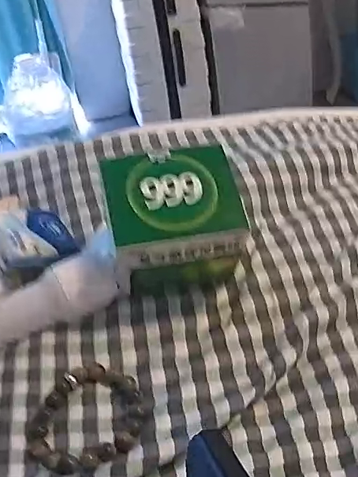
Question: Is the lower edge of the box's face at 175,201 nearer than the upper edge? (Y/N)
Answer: Y

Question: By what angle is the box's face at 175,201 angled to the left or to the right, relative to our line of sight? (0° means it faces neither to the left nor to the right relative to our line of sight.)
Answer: Right by 5°

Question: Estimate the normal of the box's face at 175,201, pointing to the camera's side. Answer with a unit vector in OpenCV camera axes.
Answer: [0.08, -0.48, -0.88]

